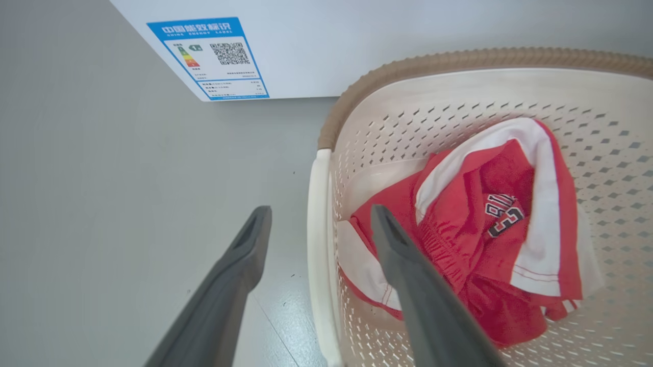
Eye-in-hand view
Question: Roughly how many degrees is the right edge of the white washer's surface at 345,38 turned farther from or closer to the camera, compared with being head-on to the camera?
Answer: Farther from the camera by 3°.

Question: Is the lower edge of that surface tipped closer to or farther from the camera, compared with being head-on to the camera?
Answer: Farther from the camera.

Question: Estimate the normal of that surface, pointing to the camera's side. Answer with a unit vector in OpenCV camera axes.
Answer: (0.00, 0.98, -0.17)

